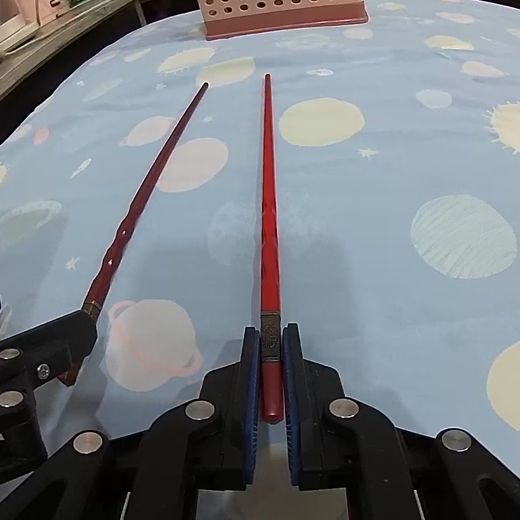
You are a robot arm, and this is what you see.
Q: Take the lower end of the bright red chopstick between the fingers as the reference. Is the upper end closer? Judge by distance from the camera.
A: No
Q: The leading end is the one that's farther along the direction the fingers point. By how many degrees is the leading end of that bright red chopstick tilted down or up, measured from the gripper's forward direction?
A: 35 deg up
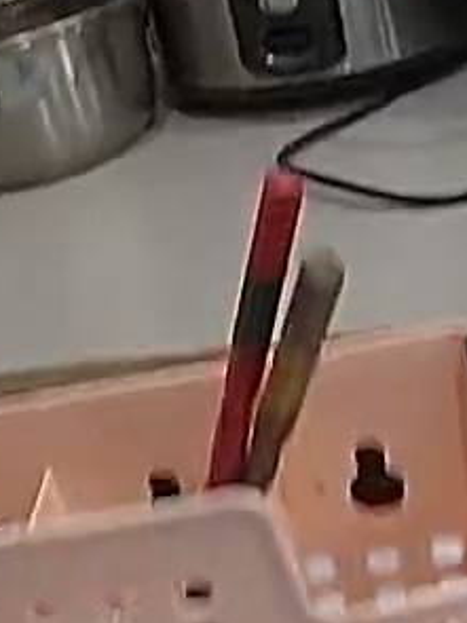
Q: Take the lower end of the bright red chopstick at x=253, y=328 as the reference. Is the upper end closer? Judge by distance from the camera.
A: Yes
